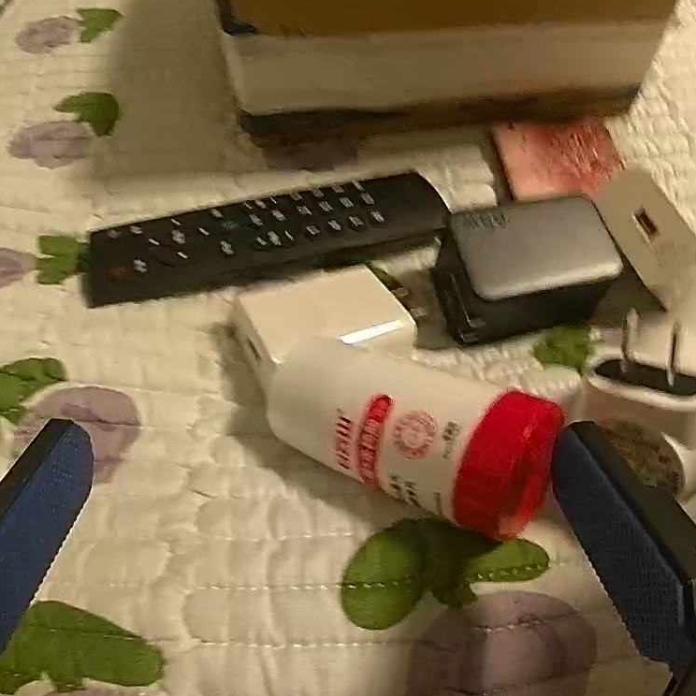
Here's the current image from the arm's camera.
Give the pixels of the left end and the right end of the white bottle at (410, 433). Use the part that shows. (273, 375) and (548, 485)
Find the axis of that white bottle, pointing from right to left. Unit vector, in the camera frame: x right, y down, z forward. x=-0.77, y=-0.27, z=0.58
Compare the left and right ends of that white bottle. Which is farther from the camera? left
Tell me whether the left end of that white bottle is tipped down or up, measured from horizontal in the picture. up
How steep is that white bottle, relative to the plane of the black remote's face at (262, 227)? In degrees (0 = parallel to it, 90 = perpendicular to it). 22 degrees
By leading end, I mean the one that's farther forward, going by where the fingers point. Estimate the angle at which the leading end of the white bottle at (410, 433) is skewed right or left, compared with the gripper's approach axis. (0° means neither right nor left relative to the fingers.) left by 47 degrees
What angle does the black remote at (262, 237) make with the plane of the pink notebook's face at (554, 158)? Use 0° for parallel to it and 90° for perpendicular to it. 5 degrees
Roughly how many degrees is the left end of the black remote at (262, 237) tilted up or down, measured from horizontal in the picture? down by 12 degrees
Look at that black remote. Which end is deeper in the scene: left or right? right
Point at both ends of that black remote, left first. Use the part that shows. (81, 278) and (444, 199)
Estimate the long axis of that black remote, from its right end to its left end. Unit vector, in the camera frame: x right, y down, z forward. x=-0.93, y=0.25, z=-0.26
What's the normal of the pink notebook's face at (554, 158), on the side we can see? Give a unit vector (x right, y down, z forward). x=0.06, y=-0.37, z=-0.93
